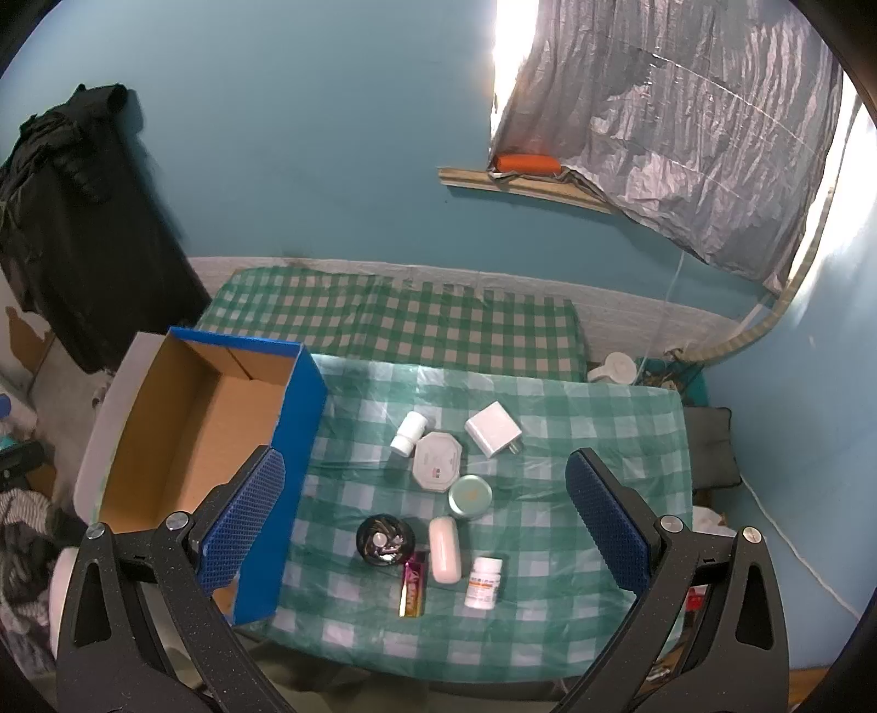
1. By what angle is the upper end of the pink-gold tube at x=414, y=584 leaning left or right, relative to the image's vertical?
right by 6 deg
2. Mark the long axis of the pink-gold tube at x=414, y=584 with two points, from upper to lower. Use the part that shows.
x=417, y=551 and x=411, y=617
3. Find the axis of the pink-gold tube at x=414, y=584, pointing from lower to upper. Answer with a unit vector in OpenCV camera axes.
[0.06, -0.83, 0.56]
